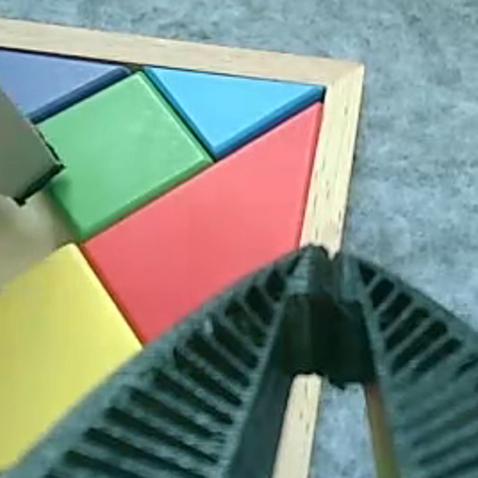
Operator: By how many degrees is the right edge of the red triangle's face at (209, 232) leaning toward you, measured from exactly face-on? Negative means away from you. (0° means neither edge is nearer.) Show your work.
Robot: Normal (right, down, forward): x=-0.06, y=-0.43, z=-0.90
Result: 6
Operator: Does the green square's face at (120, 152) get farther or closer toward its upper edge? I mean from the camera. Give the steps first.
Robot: Normal (right, down, forward): x=-0.07, y=-0.45, z=-0.89
Result: Farther.
